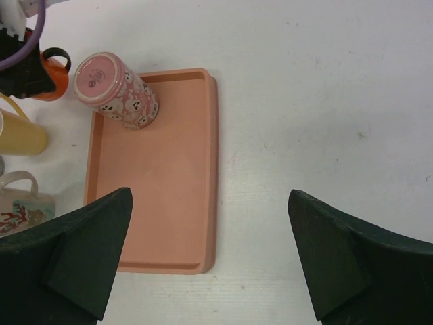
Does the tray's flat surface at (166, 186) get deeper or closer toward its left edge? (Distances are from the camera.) Deeper.
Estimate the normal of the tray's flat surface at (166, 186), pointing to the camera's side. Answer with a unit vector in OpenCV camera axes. [-0.24, -0.17, -0.95]
